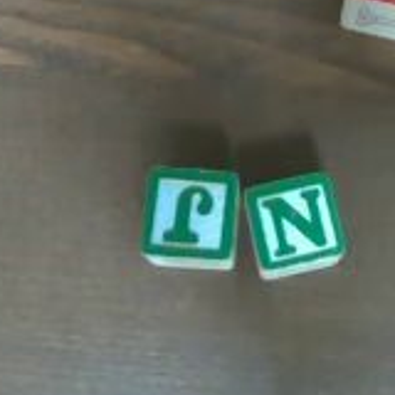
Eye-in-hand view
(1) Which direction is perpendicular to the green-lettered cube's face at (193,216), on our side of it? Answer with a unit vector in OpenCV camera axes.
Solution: x=-0.09, y=-0.19, z=-0.98
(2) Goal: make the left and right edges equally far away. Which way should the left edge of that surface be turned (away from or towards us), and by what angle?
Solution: turn it 5° towards us
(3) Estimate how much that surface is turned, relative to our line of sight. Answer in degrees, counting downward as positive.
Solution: -10
